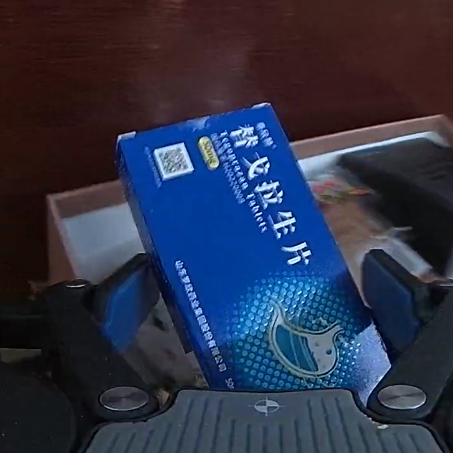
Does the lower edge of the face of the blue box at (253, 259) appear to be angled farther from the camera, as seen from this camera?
No
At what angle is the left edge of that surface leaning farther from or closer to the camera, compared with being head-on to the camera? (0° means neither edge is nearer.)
Closer to the camera by 12 degrees
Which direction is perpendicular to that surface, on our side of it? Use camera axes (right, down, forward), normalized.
(0.16, -0.25, -0.96)
